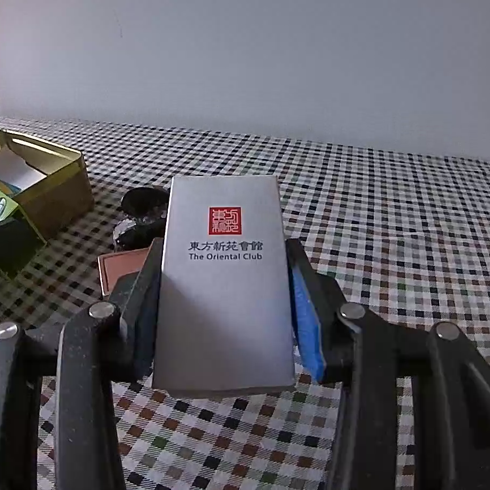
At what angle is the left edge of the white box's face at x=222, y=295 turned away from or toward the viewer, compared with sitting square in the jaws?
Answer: away from the viewer by 3°
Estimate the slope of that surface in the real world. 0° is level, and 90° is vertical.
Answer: 24°
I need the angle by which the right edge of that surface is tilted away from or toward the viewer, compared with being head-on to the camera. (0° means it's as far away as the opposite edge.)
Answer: toward the viewer by 3°
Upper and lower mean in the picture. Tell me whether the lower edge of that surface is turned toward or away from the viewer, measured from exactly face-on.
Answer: toward the viewer
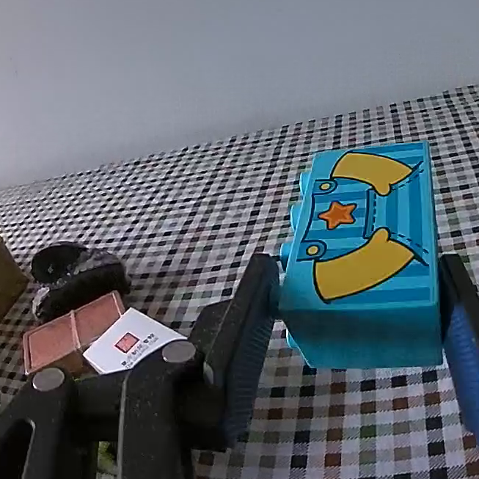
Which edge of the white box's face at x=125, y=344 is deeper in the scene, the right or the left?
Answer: the left edge
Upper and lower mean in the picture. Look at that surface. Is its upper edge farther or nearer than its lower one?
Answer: farther
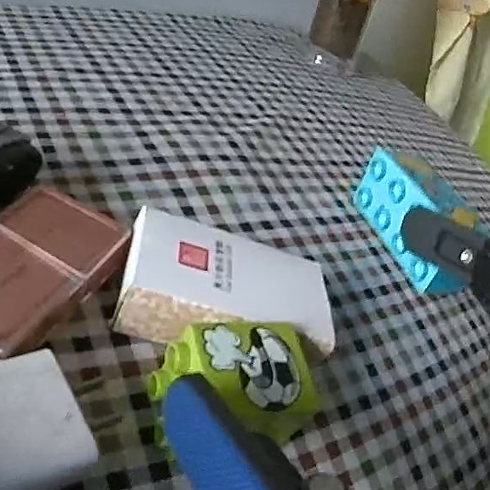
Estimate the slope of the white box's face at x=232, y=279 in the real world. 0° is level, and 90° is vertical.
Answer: 1°
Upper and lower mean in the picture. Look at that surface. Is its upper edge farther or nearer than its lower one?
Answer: farther
